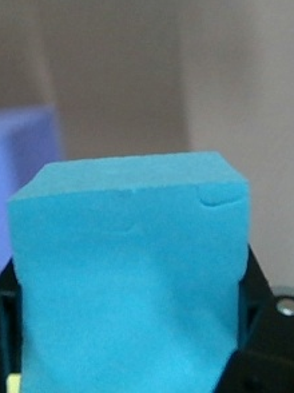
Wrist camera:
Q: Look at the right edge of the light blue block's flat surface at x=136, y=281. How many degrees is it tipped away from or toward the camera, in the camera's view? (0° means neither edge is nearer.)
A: Toward by 1 degree.
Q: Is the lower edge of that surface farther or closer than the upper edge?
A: Farther.
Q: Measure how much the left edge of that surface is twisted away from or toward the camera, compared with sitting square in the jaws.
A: Toward by 3 degrees.
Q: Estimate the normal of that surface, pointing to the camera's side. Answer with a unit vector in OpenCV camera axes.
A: [0.00, 0.24, -0.97]
